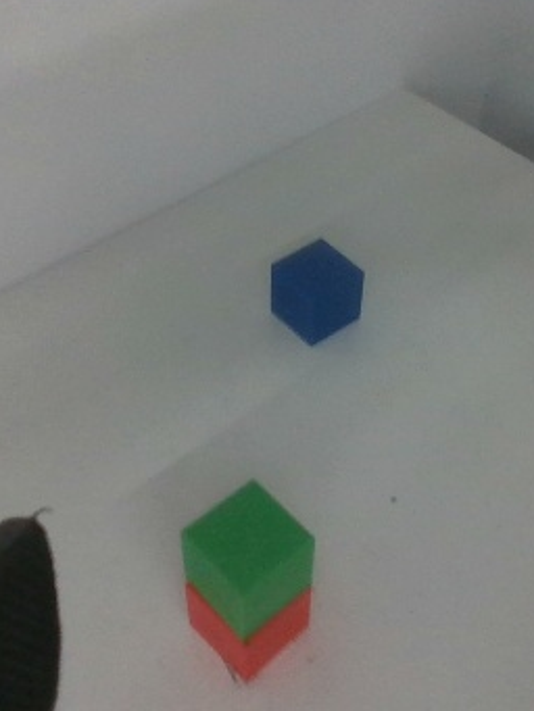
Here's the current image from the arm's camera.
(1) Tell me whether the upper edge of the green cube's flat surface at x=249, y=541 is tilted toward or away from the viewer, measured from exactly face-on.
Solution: away from the viewer
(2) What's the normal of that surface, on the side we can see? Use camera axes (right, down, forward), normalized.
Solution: (0.04, -0.63, -0.78)
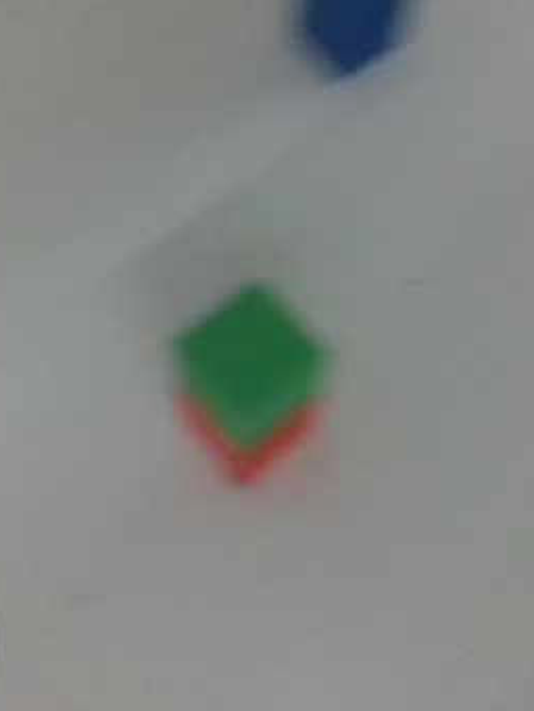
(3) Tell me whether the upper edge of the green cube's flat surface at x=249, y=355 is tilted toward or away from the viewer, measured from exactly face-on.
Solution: away from the viewer
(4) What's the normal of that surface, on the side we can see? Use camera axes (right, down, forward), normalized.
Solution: (0.05, -0.37, -0.93)
